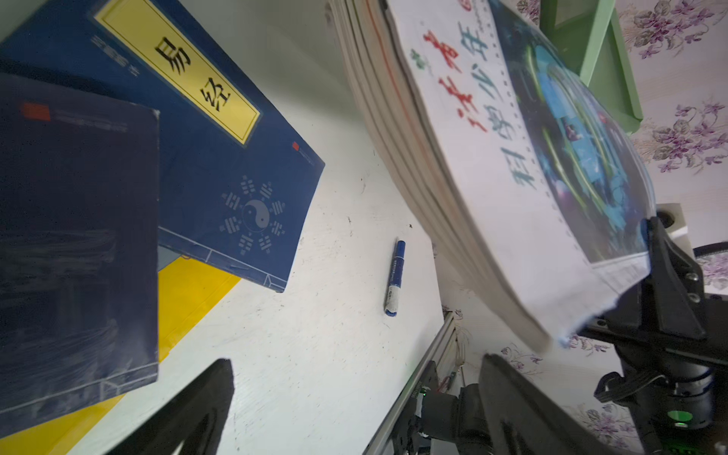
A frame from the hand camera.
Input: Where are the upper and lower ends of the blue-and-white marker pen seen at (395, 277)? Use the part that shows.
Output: (401, 240) and (389, 316)
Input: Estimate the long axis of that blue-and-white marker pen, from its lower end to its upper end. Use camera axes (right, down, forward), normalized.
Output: (0.21, -0.80, 0.57)
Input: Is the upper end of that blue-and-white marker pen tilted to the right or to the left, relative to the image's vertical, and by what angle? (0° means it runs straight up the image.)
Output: to the right by 8 degrees
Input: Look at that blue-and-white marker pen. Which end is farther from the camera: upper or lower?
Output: the upper end
